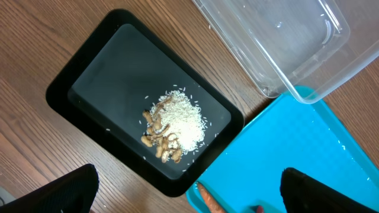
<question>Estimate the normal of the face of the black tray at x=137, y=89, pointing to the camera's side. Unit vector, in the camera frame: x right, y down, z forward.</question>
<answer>x=0.06, y=0.14, z=-0.99</answer>
